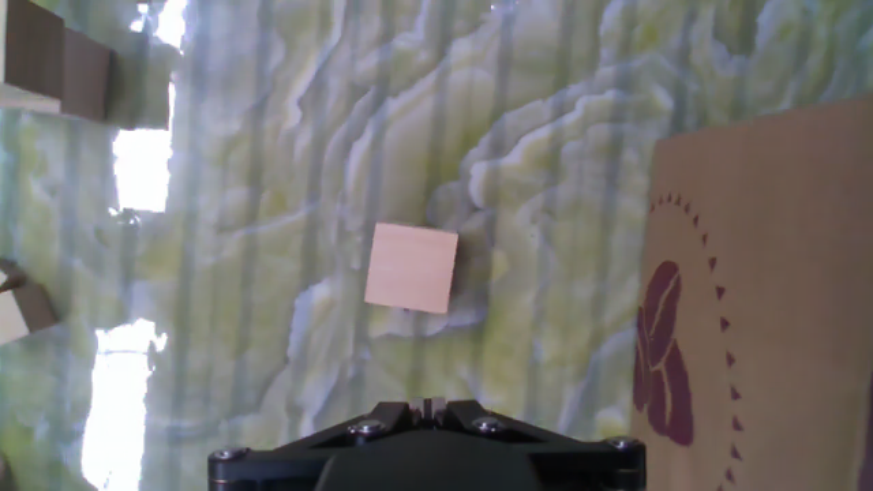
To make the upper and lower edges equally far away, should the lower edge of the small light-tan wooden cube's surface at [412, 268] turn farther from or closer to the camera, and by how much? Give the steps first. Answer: Normal (right, down, forward): (0.01, 0.09, -1.00)
Result: Turn it 8 degrees closer to the camera
